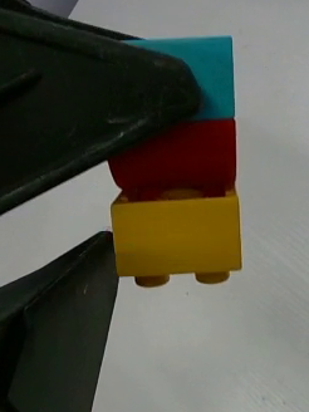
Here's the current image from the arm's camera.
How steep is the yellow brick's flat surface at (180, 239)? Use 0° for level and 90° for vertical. 42 deg
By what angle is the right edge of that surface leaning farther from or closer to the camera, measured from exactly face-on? closer to the camera by 6 deg
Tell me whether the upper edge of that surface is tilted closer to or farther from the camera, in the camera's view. closer to the camera
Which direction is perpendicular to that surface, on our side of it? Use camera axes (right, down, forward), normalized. (-0.15, 0.30, -0.94)
